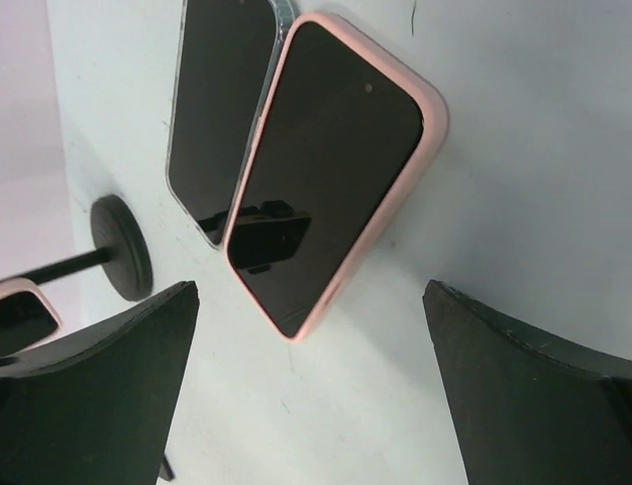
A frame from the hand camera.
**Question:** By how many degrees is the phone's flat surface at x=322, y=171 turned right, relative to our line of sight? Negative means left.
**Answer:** -45

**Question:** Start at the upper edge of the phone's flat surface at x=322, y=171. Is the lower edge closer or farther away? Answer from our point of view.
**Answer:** Farther away

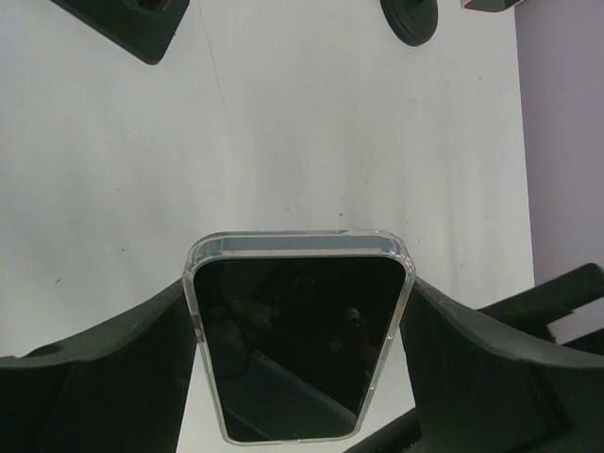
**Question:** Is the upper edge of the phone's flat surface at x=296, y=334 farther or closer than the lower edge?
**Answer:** Closer

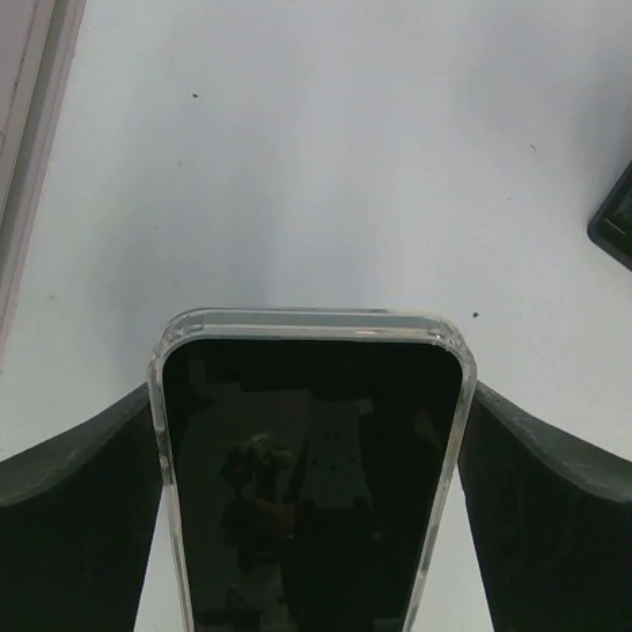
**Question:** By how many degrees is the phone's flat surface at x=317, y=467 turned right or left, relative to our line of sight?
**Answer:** Right by 4°

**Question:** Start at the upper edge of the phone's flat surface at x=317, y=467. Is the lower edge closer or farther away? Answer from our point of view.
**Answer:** Farther away

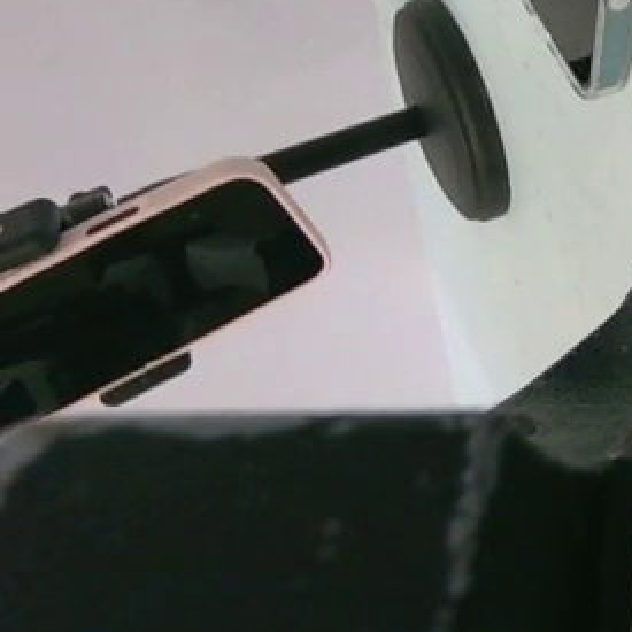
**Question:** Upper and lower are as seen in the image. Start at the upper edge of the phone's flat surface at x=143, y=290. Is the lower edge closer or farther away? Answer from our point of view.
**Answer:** Farther away

